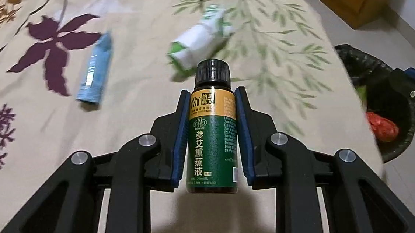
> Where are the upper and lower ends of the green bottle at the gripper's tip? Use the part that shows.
(214,58) and (210,193)
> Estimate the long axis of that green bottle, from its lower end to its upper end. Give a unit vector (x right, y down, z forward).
[0.04, -0.95, 0.31]
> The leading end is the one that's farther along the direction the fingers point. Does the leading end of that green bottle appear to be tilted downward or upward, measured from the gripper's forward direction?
Upward
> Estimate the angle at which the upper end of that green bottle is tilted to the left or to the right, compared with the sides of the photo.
2° to the right
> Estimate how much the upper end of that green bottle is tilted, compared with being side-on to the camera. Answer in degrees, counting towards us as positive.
-17
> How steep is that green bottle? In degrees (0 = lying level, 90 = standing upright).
9°
